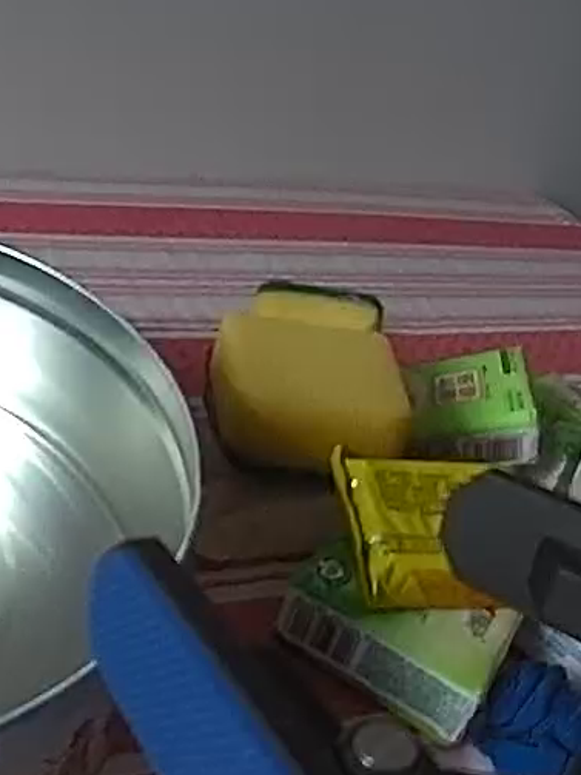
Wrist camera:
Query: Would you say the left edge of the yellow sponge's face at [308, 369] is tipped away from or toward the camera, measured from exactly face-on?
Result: Toward the camera
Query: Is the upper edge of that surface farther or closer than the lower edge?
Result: Farther
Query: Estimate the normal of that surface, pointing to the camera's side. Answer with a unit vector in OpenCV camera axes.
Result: (0.18, -0.75, -0.64)
